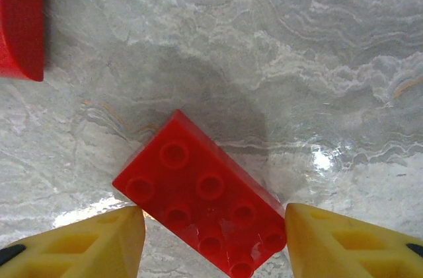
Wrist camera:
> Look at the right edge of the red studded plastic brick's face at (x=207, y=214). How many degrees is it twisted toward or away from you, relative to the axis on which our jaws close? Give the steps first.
Normal (right, down, forward): [0.10, 0.31, -0.95]
Line between the fingertips: [1.00, -0.02, -0.01]
Result: away by 6°
